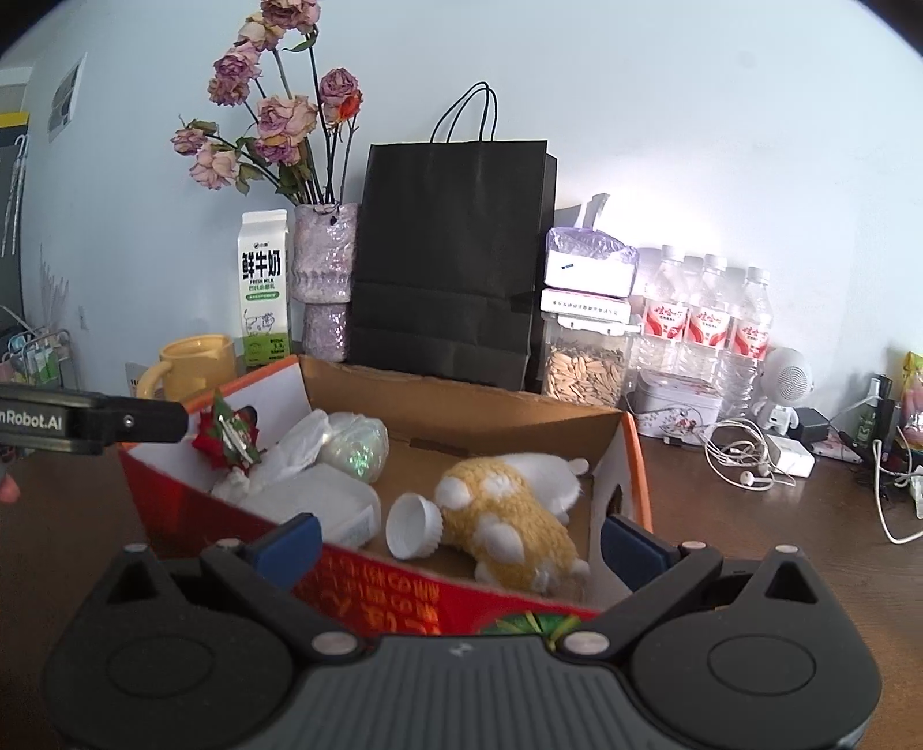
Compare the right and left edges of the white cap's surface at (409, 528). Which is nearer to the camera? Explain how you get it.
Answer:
Normal (right, down, forward): [-0.62, -0.28, -0.73]
Result: The right edge
